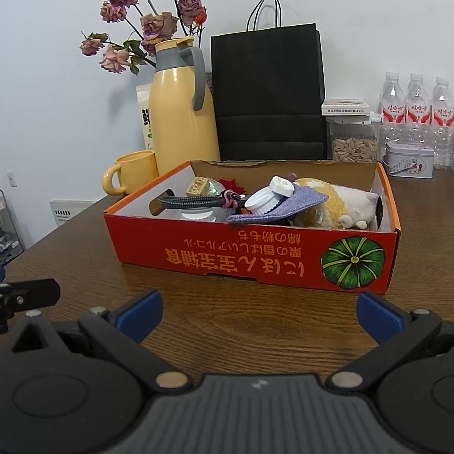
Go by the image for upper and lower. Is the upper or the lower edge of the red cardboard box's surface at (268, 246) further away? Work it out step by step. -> Normal (right, down, forward): [-0.37, 0.50, -0.79]
Result: lower
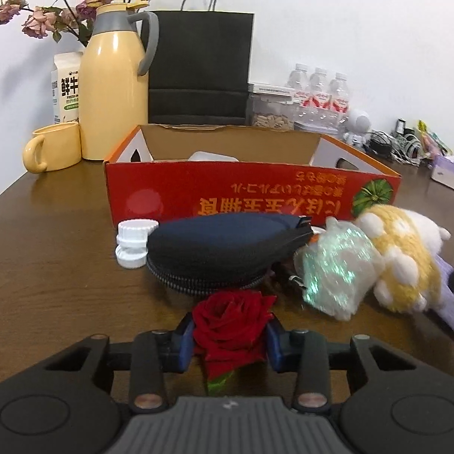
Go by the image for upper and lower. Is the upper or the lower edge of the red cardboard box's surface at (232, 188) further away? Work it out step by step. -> Normal (right, down, forward): [0.15, 0.54, -0.83]
Result: lower
